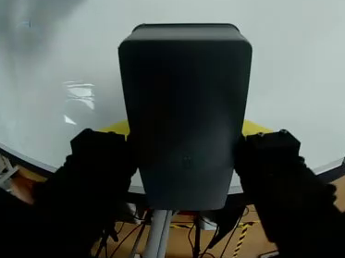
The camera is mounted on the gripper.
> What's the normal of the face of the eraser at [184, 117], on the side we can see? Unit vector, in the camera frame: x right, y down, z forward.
(-0.04, 0.62, -0.79)
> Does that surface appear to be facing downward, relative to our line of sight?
yes
